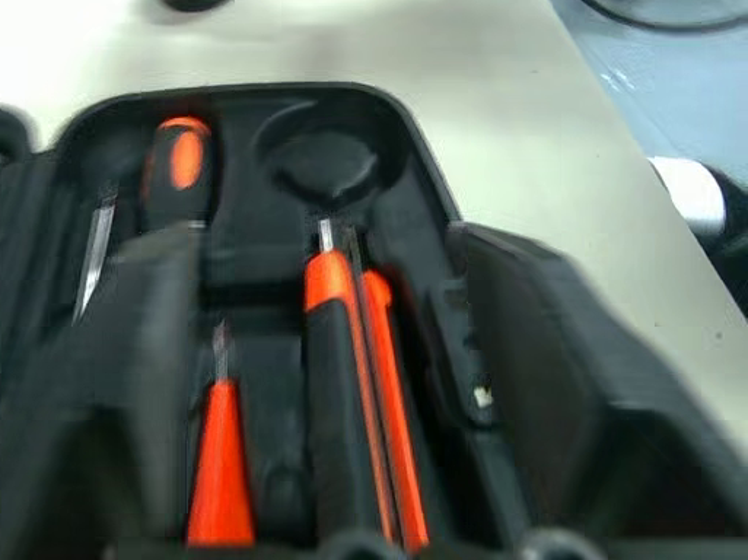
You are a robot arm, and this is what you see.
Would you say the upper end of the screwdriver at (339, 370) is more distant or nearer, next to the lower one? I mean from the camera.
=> More distant.
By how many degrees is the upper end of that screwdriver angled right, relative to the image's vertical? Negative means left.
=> -7
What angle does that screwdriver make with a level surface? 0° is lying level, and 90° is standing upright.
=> 1°.
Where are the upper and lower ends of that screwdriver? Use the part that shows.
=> (320, 219) and (360, 543)
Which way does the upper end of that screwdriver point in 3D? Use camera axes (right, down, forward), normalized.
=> [-0.15, -0.82, 0.55]
